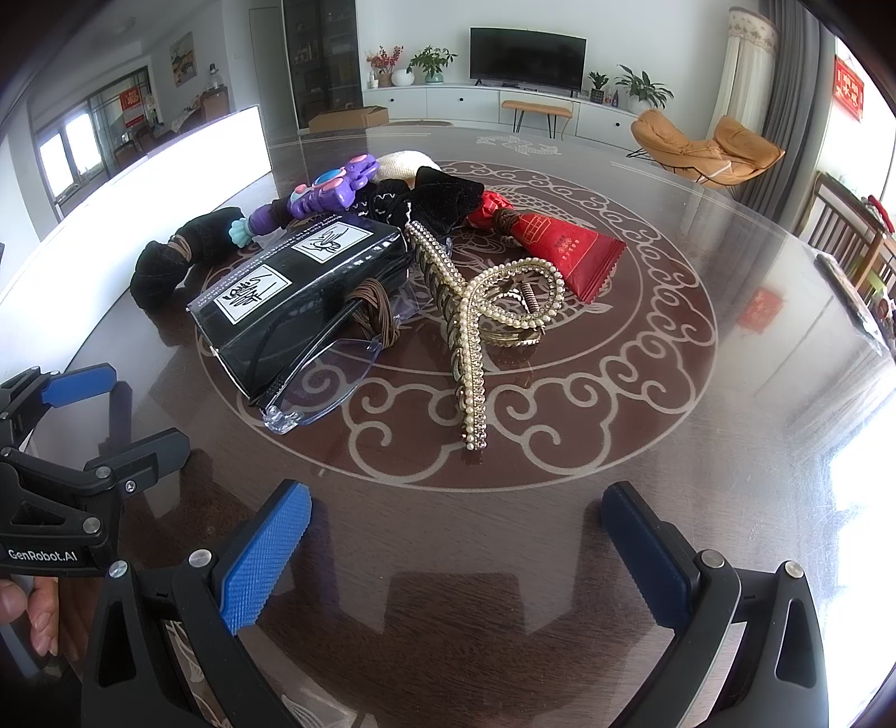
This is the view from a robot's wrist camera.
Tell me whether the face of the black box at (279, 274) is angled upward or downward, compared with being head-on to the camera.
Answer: Up.
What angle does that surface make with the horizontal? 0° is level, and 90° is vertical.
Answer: 2°.
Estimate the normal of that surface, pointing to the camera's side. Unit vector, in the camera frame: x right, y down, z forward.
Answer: [-0.03, -0.60, -0.80]
